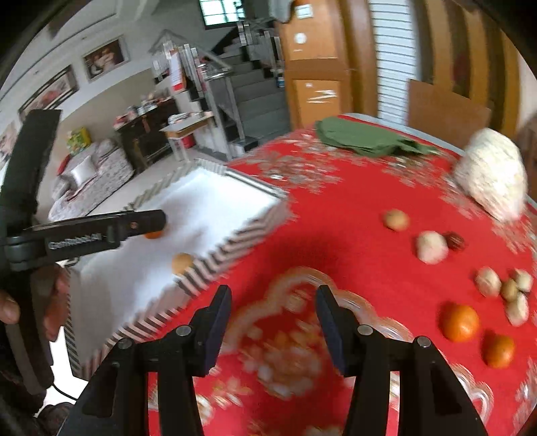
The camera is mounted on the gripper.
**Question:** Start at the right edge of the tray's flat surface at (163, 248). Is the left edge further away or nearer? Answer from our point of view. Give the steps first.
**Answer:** Normal (right, down, forward): (-0.17, -0.72, -0.68)
Result: further away

